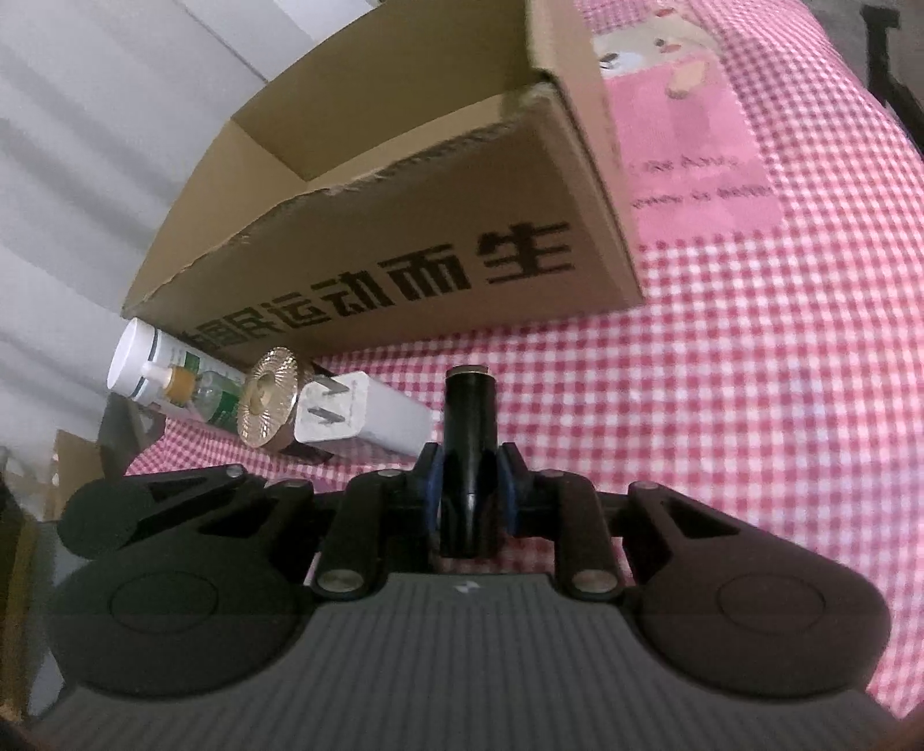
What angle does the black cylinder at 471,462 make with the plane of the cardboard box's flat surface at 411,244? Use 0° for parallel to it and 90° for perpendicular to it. 76°.
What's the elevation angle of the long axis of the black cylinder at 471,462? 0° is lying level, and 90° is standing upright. 8°.
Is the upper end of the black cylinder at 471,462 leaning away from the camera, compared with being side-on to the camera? Yes.
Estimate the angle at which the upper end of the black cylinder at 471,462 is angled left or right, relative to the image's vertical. 0°.
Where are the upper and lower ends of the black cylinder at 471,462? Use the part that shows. 471,365 and 471,558
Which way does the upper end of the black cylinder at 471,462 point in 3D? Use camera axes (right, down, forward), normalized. x=0.01, y=-0.85, z=0.53
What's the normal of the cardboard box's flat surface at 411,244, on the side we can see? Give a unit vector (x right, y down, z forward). x=-0.07, y=0.95, z=-0.32
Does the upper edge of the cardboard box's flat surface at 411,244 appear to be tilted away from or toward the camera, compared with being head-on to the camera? Toward the camera.
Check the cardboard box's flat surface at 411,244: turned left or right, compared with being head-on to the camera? Left.
